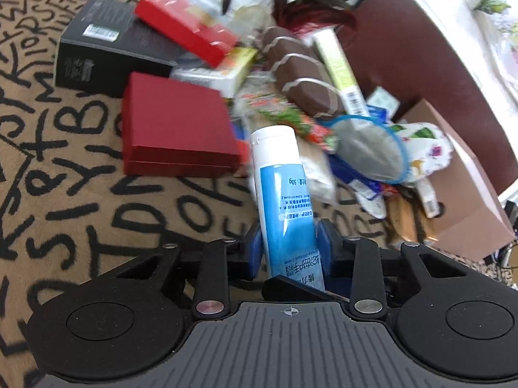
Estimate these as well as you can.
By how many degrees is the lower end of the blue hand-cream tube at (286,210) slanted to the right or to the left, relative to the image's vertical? right by 10 degrees
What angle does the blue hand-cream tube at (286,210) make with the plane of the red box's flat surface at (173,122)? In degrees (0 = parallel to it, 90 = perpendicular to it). 17 degrees
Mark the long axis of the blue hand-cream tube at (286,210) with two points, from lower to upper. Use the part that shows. (301,294) and (271,126)
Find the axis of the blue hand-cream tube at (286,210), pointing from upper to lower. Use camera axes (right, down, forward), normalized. (0.15, 0.98, -0.13)
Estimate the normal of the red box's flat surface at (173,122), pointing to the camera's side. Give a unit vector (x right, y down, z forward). (0.56, -0.47, -0.68)
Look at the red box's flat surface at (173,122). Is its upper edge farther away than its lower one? yes
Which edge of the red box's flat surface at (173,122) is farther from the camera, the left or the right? right
